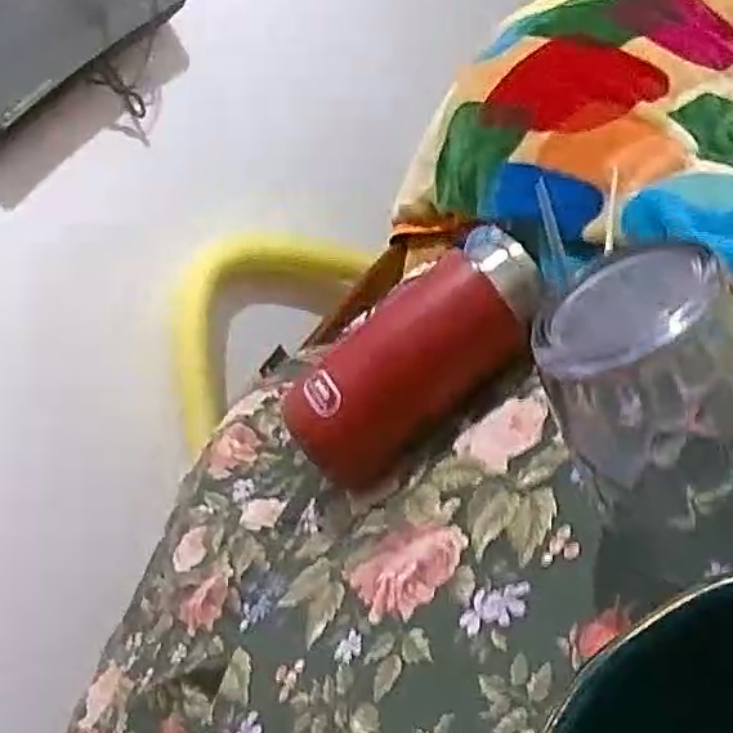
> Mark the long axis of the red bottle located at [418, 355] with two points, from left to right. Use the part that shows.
[311, 457] and [533, 260]
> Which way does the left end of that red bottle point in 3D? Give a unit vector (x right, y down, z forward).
(-0.75, 0.66, 0.01)
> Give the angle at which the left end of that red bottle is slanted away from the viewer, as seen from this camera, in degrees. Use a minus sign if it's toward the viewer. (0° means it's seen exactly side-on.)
-3
